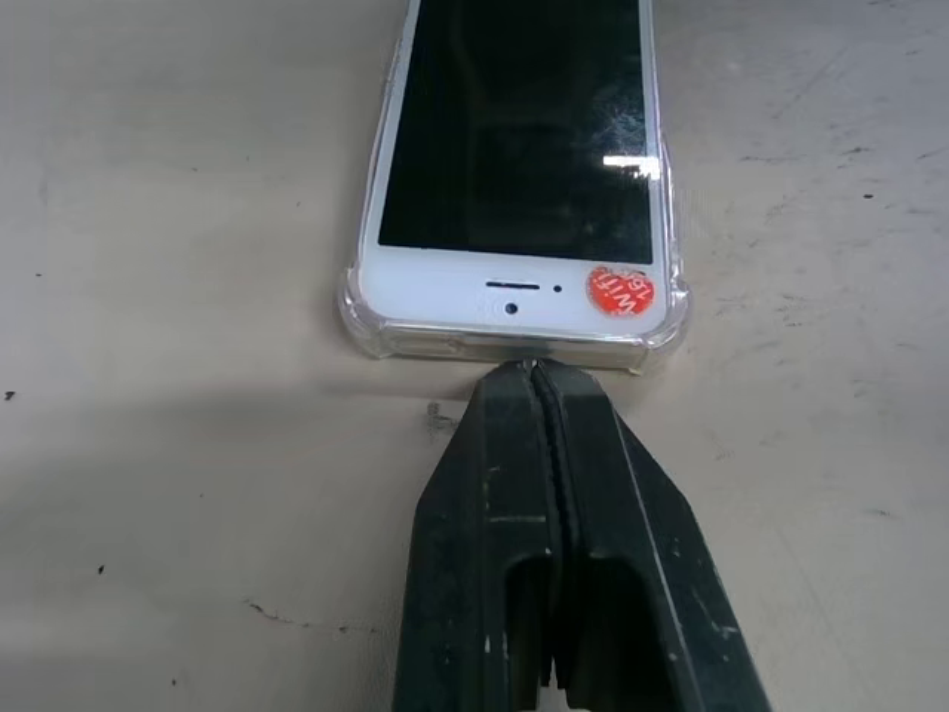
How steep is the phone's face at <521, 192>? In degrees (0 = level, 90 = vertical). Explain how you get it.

Normal (right, down, forward): [-0.01, -0.41, -0.91]
Up: [0.00, -0.46, -0.89]
Result: 3 deg.

